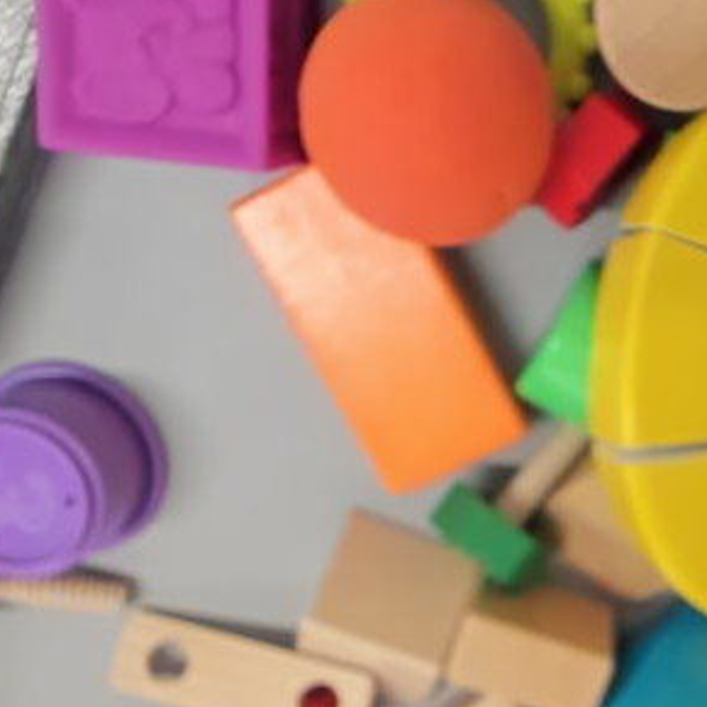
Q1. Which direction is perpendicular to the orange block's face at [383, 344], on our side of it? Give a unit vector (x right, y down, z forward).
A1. [-0.23, 0.21, -0.95]

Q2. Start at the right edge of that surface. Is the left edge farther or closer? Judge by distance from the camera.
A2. Farther.

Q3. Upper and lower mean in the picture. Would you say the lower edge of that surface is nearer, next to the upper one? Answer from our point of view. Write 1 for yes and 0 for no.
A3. 0

